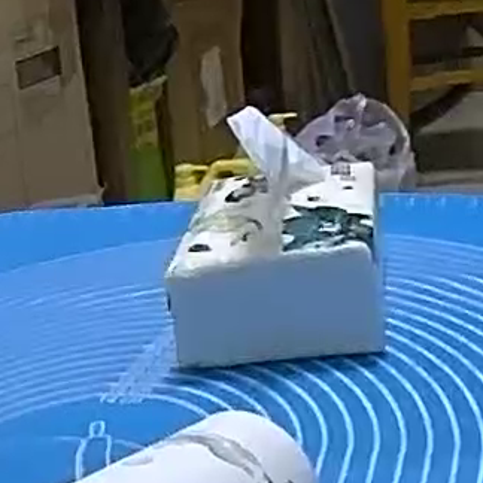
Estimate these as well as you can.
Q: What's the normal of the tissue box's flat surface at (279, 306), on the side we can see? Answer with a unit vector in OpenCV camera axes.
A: (-0.13, 0.29, -0.95)
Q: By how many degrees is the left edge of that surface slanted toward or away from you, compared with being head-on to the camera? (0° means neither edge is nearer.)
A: 6° away.
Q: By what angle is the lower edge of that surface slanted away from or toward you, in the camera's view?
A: 20° away.
